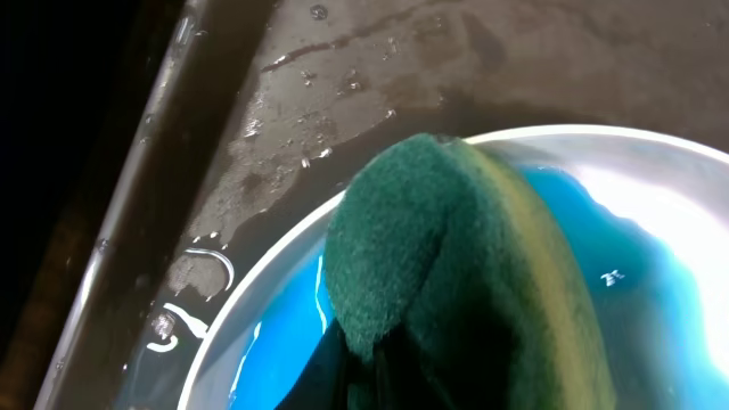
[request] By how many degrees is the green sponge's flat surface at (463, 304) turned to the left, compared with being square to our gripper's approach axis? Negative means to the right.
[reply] 4
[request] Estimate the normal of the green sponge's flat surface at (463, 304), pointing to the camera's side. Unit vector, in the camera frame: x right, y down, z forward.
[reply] (-0.06, -0.04, -1.00)
